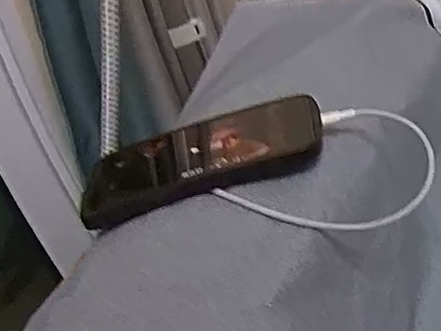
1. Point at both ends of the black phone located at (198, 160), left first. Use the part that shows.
(77, 201) and (323, 127)
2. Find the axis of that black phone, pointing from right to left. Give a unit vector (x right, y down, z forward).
x=-0.96, y=0.23, z=0.17
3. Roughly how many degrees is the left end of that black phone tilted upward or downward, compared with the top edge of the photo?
down by 17°
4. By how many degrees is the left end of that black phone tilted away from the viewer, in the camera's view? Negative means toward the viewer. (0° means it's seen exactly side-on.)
12
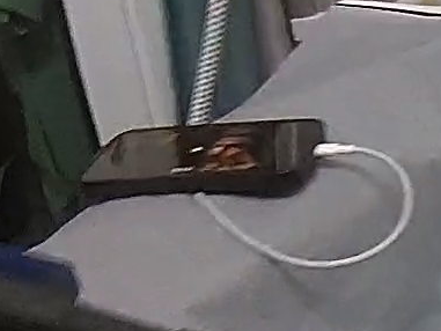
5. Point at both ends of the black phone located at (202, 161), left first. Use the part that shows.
(81, 168) and (325, 155)
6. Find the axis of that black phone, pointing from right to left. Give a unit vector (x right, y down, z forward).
x=-0.93, y=0.02, z=0.37
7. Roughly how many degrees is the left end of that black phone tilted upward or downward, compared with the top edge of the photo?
down by 3°
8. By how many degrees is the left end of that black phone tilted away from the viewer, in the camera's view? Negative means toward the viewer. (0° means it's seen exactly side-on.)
24
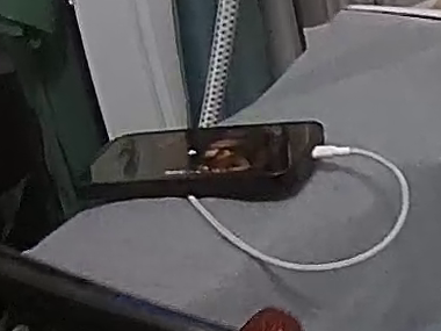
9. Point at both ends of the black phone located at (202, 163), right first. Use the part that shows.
(324, 161) and (81, 169)
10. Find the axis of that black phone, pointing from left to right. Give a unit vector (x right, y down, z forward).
x=0.89, y=-0.01, z=-0.45
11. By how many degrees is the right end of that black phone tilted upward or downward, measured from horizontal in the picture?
up by 2°
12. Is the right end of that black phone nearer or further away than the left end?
nearer
